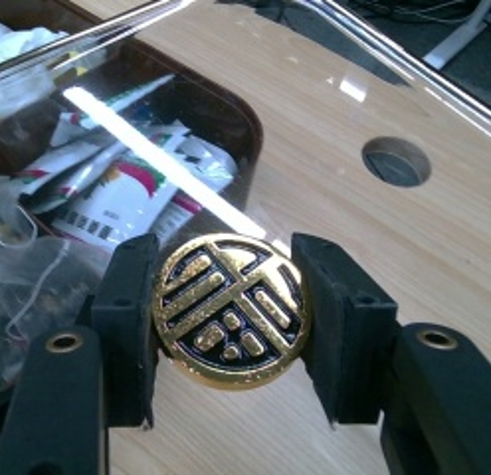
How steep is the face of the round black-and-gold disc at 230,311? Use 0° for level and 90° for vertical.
9°
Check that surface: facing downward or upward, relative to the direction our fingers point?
up
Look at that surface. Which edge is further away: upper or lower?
upper
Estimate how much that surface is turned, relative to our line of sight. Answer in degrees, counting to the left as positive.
-4
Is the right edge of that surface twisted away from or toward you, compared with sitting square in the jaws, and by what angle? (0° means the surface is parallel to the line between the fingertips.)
toward by 2°
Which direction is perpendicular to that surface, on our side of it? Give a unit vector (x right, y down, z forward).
[0.09, -0.43, -0.90]
